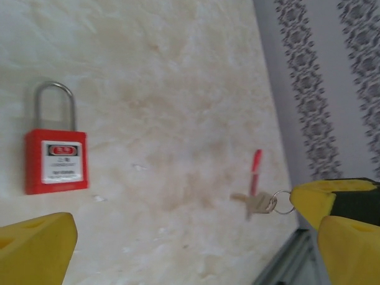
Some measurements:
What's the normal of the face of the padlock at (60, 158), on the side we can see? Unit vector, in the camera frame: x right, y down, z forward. [0.75, -0.16, -0.64]
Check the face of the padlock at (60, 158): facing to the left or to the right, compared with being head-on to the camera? to the right
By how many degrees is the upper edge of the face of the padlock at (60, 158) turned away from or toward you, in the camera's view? away from me by 7 degrees
